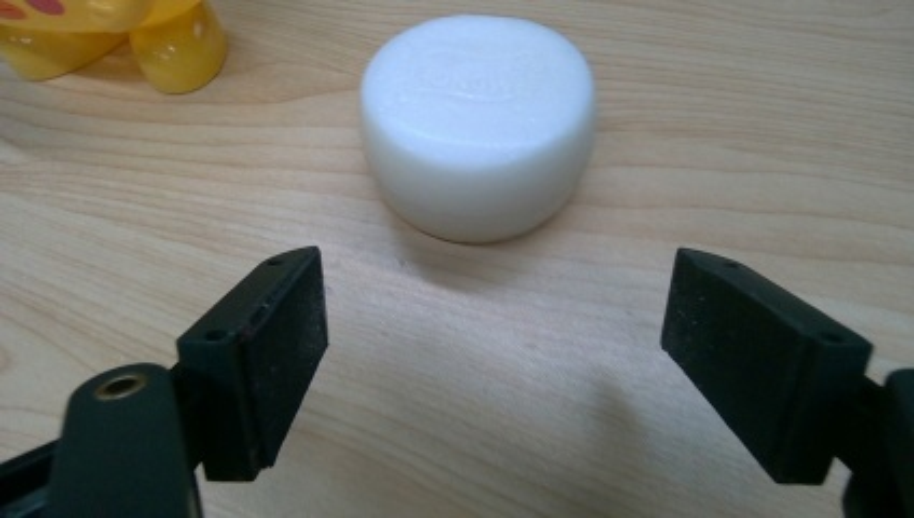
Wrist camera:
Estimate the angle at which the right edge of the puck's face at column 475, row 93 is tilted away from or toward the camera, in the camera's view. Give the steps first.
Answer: Normal (right, down, forward): [-0.04, -0.48, -0.88]
Result: 1 degree toward the camera
